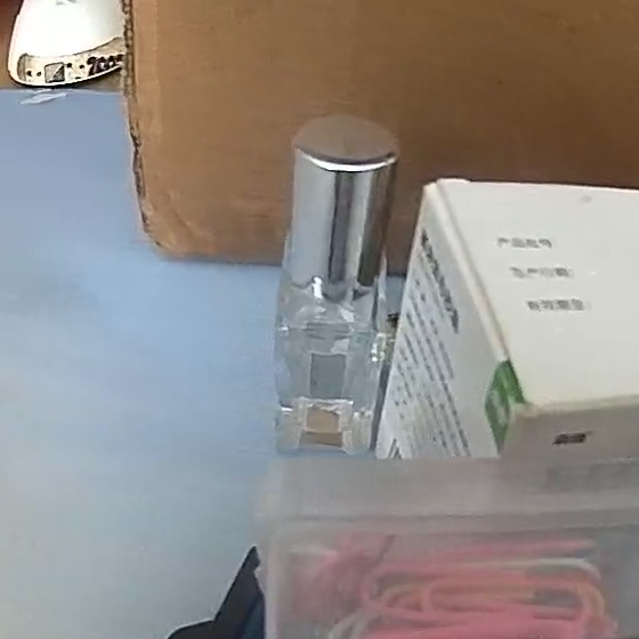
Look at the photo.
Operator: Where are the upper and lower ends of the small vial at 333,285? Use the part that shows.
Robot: 350,117 and 321,454
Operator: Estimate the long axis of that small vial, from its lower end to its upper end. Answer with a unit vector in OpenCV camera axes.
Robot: x=0.05, y=-0.78, z=-0.62
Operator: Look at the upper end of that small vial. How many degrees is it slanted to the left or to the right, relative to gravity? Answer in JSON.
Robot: {"direction": "none", "degrees": 0}
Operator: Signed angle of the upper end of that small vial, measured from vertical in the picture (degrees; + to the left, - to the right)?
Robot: -5
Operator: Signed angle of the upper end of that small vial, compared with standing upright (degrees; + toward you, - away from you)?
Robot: -7
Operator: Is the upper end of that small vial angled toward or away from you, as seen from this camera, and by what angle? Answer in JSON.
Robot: {"direction": "toward", "degrees": 38}
